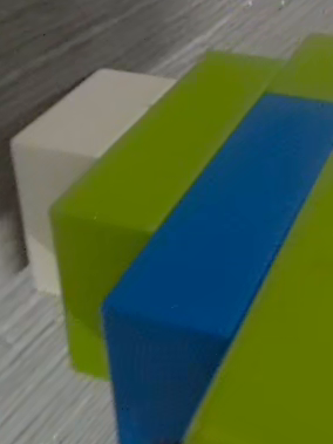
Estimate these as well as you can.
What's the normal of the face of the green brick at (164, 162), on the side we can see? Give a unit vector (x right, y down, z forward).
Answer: x=-0.13, y=-0.80, z=-0.59
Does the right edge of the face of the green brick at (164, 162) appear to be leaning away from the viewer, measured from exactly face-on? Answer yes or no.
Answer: No.
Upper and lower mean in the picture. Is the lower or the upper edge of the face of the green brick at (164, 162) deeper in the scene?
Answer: Upper.
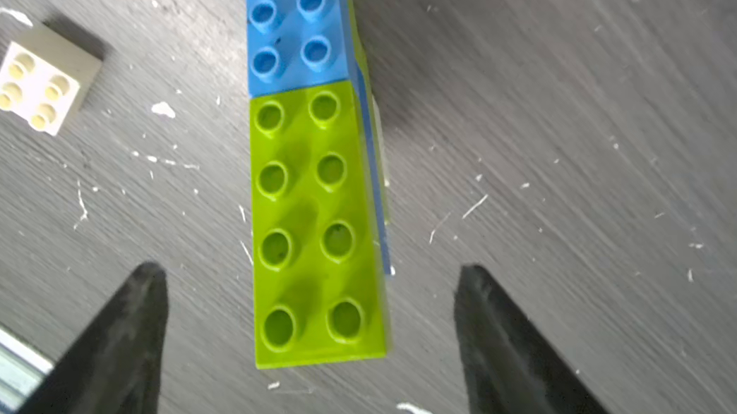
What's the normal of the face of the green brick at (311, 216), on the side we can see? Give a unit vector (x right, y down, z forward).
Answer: x=-0.13, y=-0.13, z=-0.98
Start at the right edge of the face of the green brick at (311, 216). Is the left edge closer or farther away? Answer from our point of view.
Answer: Farther away.
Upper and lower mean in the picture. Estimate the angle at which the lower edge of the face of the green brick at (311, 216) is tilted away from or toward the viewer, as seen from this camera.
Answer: 7 degrees toward.
